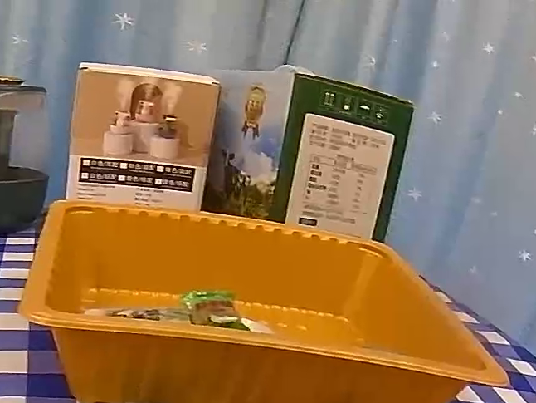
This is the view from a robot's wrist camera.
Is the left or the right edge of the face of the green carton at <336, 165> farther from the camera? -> Right
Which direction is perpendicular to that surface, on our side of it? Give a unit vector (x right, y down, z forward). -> [0.36, 0.22, -0.91]
